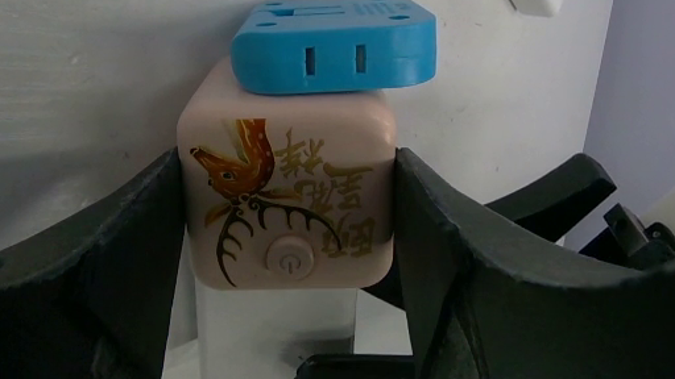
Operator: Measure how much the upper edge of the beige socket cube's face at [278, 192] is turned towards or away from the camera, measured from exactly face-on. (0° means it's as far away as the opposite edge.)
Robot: Towards by 25°
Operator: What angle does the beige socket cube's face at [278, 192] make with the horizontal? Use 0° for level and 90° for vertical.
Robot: 45°
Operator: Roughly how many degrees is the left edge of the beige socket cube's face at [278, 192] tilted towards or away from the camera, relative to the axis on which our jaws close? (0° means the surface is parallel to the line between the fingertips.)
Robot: Towards by 3°
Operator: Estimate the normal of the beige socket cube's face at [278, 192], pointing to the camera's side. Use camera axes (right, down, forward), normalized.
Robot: (0.09, 0.42, -0.90)
